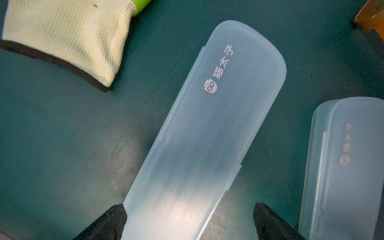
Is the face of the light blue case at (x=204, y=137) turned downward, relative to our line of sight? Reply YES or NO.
YES
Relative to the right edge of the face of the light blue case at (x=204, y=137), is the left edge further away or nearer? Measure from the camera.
nearer
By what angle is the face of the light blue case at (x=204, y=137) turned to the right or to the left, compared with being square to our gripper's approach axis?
to the right by 6°
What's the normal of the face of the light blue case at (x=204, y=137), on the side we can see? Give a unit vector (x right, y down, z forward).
x=0.12, y=0.07, z=-0.99
